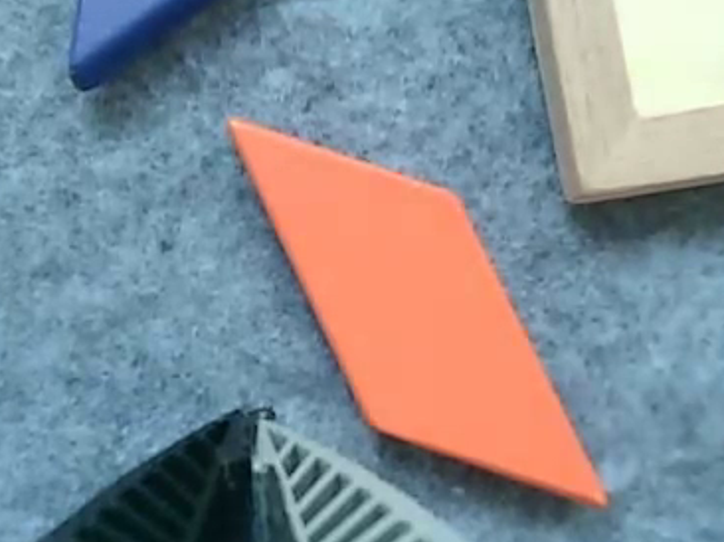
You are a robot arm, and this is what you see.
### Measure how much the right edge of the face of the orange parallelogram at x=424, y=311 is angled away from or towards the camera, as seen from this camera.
6° away.

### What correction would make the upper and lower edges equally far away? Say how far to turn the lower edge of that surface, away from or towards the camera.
Turn it 2° away from the camera.

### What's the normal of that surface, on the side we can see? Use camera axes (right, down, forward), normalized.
(0.03, -0.08, -1.00)

